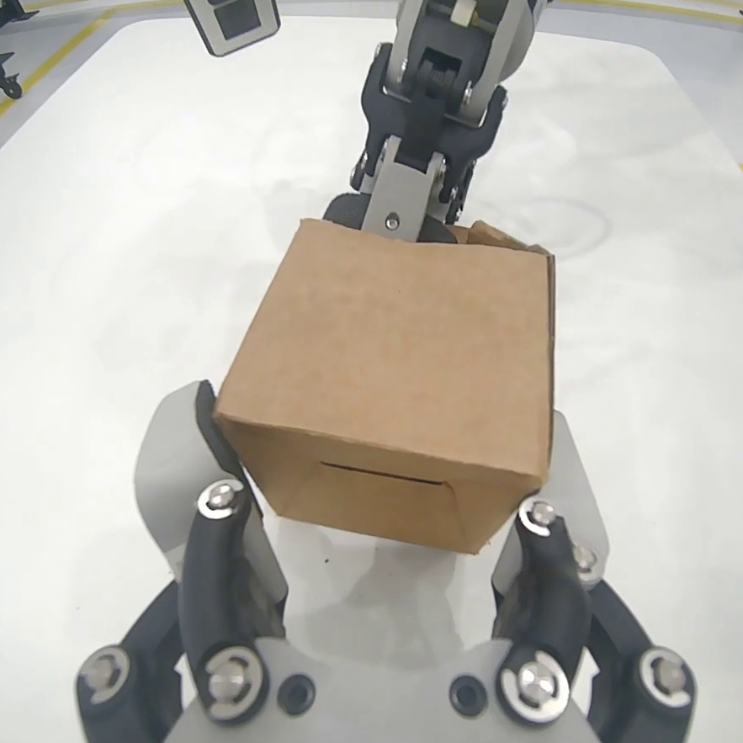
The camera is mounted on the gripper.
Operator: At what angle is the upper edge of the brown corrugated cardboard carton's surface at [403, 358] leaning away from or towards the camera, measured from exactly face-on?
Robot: away from the camera by 38°
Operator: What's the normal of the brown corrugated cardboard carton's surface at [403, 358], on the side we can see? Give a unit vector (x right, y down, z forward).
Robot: (0.00, -0.59, -0.80)
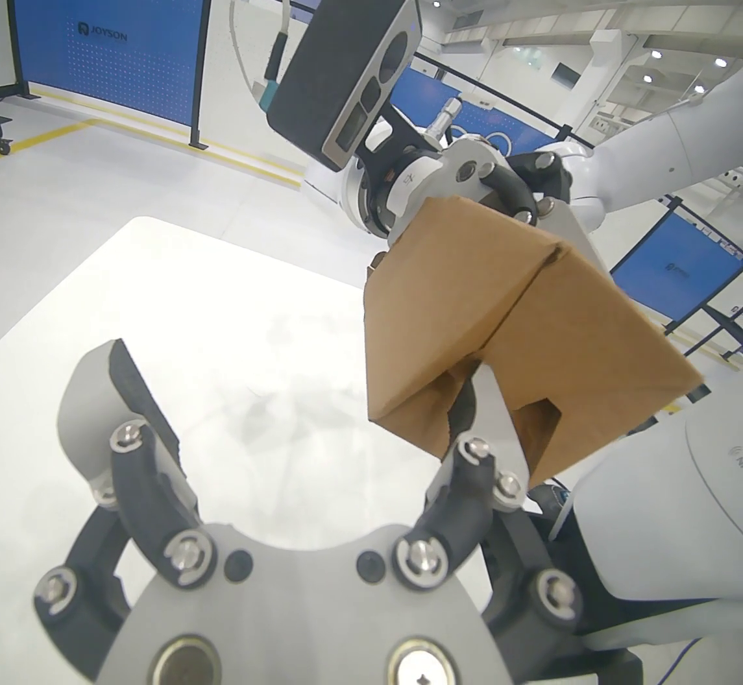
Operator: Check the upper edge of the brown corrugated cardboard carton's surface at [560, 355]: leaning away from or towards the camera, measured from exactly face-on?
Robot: towards the camera
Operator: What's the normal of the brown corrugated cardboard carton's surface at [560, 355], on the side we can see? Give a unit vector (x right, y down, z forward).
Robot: (-0.07, 0.59, -0.80)
